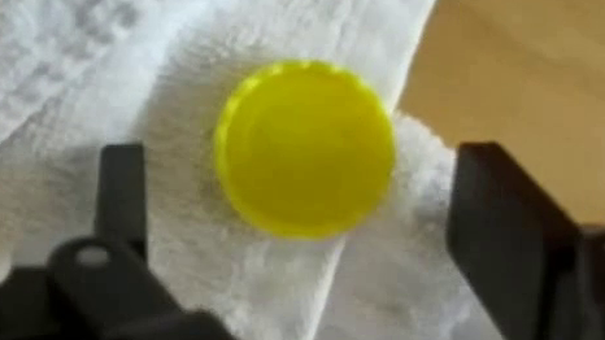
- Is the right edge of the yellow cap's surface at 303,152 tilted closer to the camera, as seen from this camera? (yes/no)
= No.
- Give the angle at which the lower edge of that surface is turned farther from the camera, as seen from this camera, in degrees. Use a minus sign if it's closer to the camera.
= 4
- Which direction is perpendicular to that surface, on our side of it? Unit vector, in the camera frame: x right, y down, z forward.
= [0.19, 0.09, -0.98]
